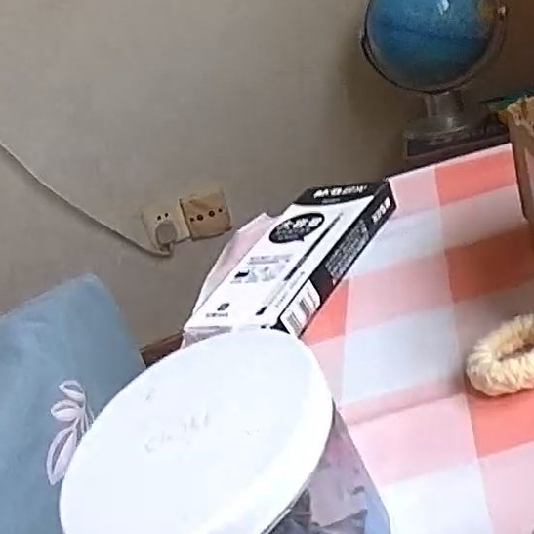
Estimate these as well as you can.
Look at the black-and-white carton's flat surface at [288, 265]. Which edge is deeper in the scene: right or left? The left edge
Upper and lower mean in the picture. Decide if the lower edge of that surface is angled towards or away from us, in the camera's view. Towards us
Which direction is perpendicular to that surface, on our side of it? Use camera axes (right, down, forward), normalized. (-0.36, -0.83, -0.42)
